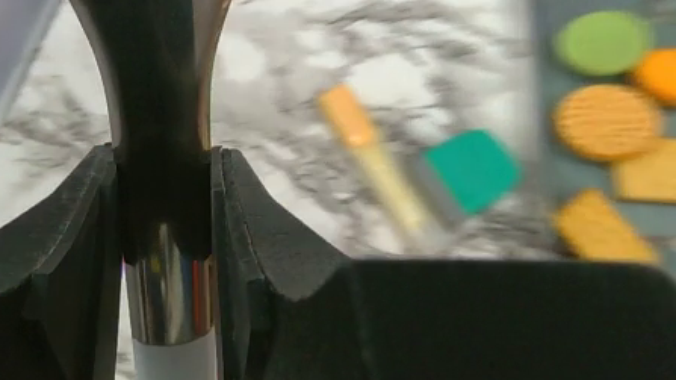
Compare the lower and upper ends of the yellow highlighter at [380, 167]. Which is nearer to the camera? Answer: the lower end
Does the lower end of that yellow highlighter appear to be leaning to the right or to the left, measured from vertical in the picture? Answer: to the right
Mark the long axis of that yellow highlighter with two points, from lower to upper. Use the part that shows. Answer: [434, 252] and [331, 88]
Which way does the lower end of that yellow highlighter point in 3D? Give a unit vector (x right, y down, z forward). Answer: [0.49, 0.85, -0.19]
